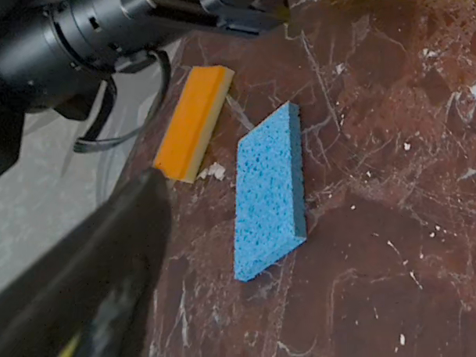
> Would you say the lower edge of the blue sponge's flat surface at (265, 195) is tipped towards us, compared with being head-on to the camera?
Yes.
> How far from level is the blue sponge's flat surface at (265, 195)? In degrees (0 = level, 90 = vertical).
0 degrees.
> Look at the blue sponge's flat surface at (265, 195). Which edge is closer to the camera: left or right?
Right.
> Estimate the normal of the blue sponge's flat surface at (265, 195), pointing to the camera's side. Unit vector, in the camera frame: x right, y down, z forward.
[-0.80, -0.26, -0.54]
